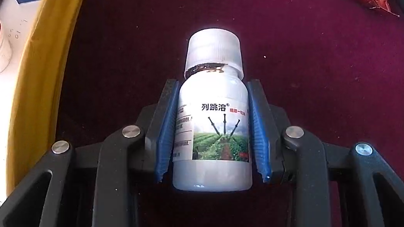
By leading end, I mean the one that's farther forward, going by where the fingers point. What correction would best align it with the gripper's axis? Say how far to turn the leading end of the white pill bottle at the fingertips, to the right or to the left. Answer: Turn it 2 deg to the left
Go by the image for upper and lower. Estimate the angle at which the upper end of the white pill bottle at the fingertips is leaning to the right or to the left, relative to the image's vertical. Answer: 1 deg to the right
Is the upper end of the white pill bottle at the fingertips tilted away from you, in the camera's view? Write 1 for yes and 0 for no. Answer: 1
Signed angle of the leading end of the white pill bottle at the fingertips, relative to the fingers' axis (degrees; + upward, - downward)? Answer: 29
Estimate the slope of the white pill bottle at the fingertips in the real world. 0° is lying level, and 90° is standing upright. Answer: 9 deg
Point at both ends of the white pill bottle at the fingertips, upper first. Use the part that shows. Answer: (214, 28) and (212, 191)
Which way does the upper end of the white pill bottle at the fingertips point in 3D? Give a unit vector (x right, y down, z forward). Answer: (0.04, -0.90, 0.43)
